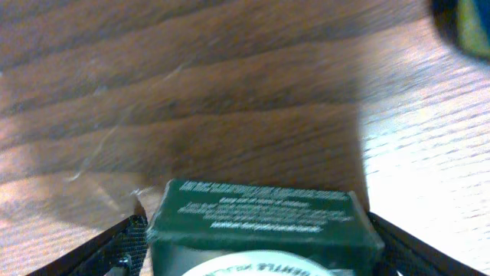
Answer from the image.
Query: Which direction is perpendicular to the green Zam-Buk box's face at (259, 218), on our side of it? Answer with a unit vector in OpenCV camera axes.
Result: (0.07, -0.91, -0.40)
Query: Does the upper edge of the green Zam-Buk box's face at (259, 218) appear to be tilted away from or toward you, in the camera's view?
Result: away from me
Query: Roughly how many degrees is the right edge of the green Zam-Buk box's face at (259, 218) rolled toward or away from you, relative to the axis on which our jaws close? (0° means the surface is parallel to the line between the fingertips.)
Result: 3 degrees away from me
